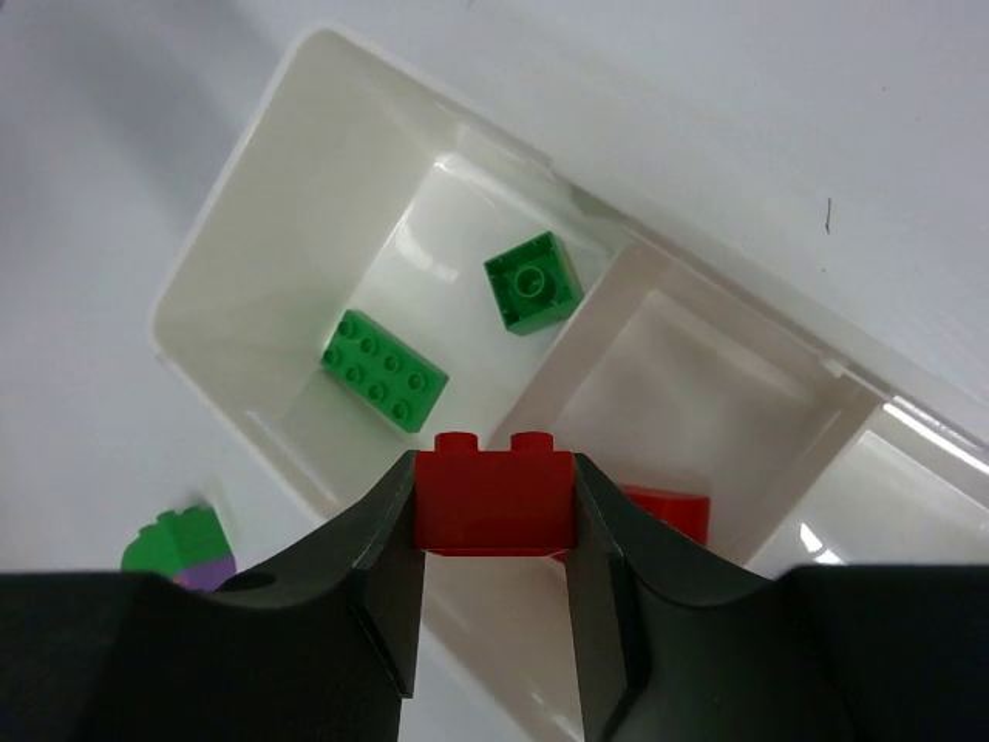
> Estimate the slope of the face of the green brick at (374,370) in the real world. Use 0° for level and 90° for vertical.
4°.
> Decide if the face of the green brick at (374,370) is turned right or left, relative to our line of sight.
Left.
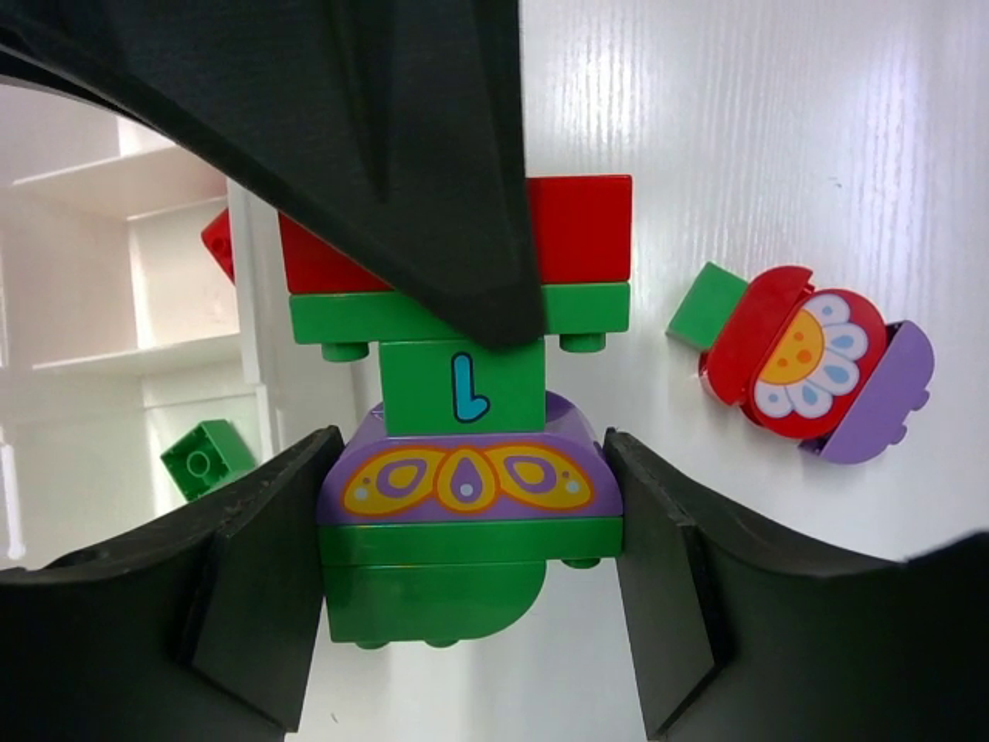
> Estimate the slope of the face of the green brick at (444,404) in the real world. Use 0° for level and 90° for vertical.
19°.
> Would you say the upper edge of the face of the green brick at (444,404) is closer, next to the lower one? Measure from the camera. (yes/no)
Yes.
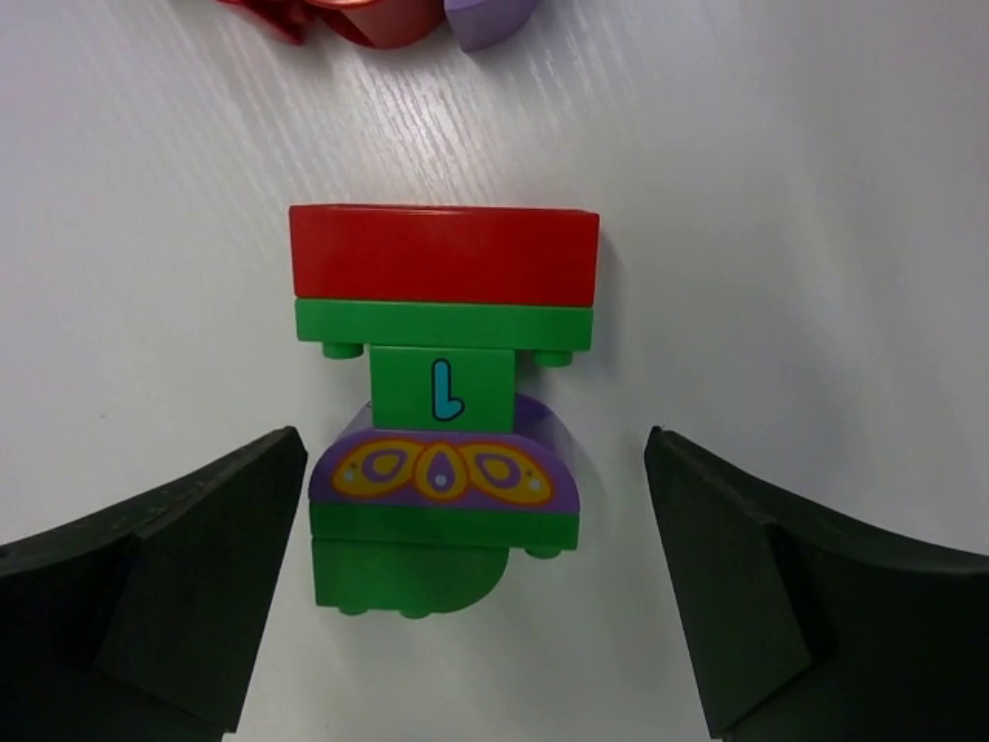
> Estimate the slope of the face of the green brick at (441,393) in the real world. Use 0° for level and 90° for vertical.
2°.
